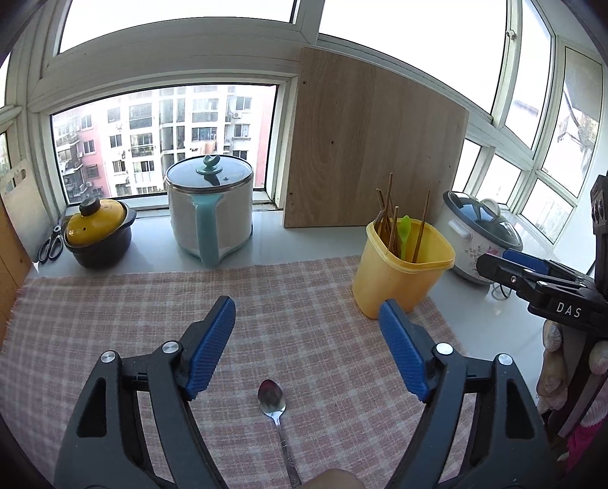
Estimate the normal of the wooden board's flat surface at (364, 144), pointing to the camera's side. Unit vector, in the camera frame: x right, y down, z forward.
[0.29, 0.51, -0.81]
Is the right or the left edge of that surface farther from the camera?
The right edge.
